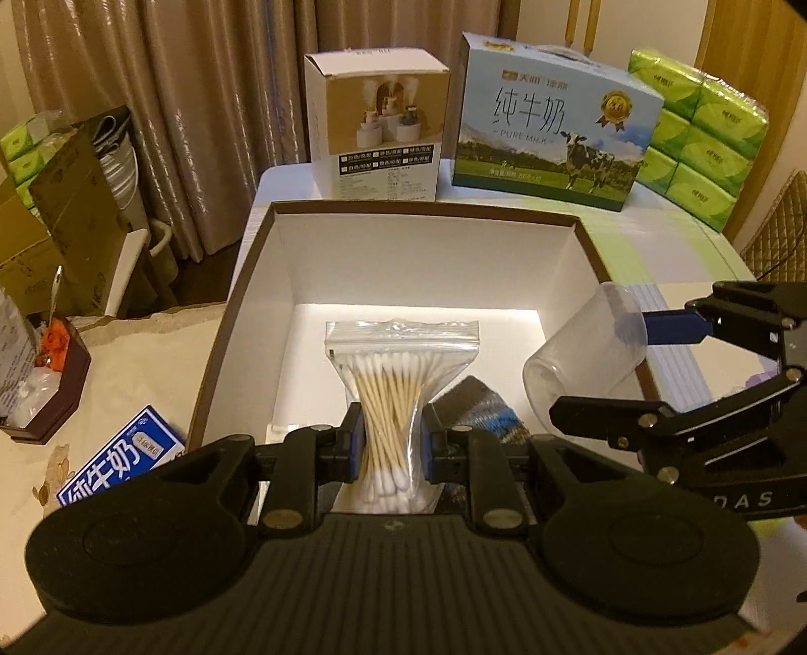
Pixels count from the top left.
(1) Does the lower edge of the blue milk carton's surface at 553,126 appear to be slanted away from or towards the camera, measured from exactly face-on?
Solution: away
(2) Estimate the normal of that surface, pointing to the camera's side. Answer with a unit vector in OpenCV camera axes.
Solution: [-0.06, 0.78, -0.62]
